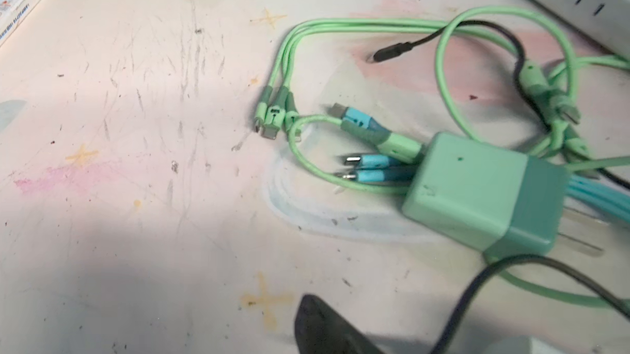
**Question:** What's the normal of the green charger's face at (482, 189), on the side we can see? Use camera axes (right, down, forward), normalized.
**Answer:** (0.08, -0.44, -0.90)

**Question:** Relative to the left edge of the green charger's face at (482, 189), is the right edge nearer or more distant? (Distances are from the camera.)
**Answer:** More distant.

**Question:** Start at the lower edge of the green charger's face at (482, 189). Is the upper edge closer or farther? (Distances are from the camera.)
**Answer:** Farther.

